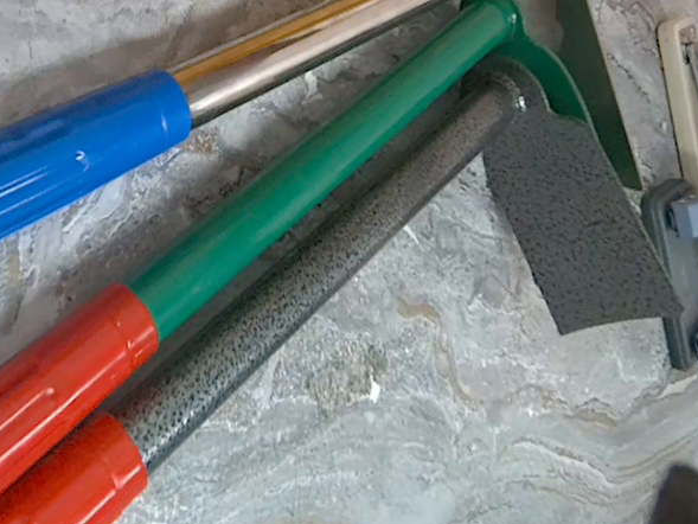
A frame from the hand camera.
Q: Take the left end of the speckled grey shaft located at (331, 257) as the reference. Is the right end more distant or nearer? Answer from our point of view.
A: more distant
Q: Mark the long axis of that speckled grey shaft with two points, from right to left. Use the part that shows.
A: (522, 83) and (130, 439)
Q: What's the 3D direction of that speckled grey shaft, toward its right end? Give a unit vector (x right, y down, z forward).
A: (0.64, -0.54, 0.55)
